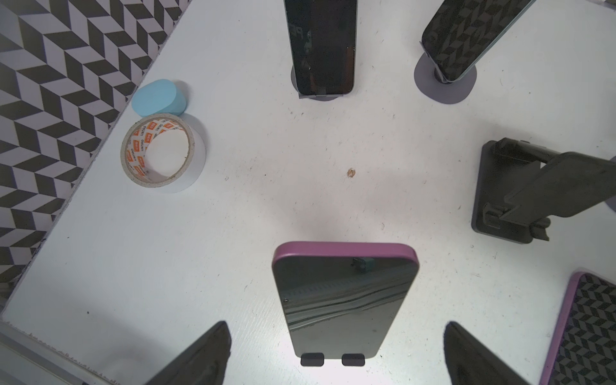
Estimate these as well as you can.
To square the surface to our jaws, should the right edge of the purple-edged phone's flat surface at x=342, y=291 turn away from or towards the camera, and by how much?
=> turn it 1 deg towards the camera
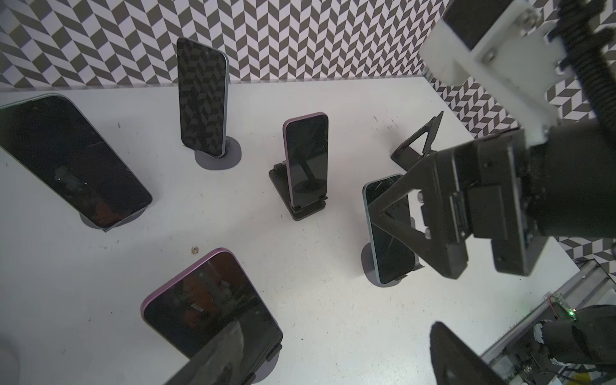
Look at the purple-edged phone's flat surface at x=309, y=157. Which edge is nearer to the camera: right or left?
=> the left edge
